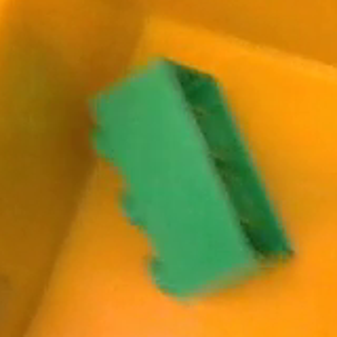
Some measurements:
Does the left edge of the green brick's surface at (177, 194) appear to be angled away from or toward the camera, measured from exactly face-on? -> Away from the camera
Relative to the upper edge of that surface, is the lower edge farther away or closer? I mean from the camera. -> Closer
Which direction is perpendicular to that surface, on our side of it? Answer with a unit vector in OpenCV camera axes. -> [-0.26, -0.22, -0.94]
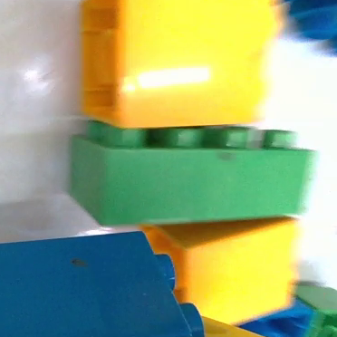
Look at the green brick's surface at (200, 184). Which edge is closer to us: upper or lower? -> The upper edge
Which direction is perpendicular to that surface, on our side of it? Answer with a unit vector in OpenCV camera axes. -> [0.48, 0.20, -0.85]
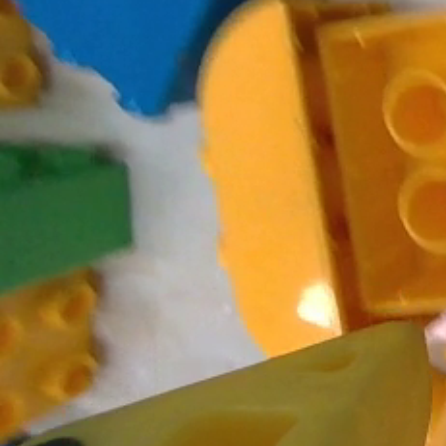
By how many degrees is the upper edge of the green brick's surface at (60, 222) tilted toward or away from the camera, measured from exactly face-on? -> Toward the camera by 5 degrees
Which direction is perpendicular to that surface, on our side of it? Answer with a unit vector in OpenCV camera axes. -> [0.75, 0.06, -0.66]
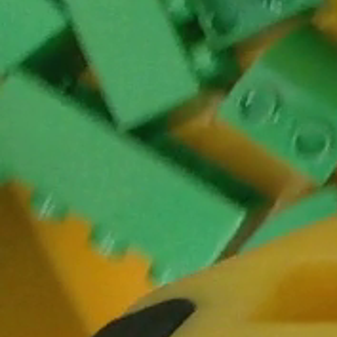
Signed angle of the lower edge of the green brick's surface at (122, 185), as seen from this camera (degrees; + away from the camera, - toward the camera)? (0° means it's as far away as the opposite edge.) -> 3
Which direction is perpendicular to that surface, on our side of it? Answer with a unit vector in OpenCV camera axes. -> [-0.31, 0.03, -0.95]
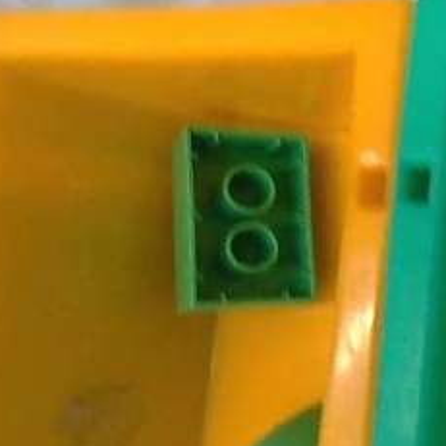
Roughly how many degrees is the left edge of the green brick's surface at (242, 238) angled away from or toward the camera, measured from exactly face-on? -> Toward the camera by 14 degrees
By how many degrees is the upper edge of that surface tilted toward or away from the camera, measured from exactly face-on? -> Away from the camera by 7 degrees
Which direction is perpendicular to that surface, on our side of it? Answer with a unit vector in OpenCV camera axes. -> [0.22, -0.13, -0.97]
